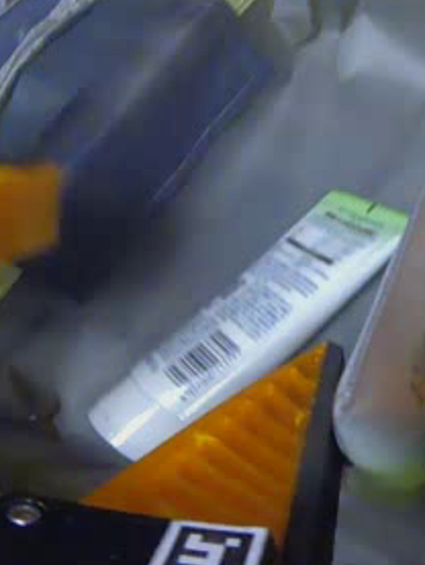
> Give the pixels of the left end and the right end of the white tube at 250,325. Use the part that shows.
107,440 and 390,203
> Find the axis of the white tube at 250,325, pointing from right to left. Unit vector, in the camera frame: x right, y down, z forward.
(-0.72, 0.69, 0.09)
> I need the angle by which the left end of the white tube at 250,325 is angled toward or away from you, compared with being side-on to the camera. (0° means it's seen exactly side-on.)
Away by 6 deg
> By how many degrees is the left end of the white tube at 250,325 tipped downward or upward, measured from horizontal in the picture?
Down by 40 deg
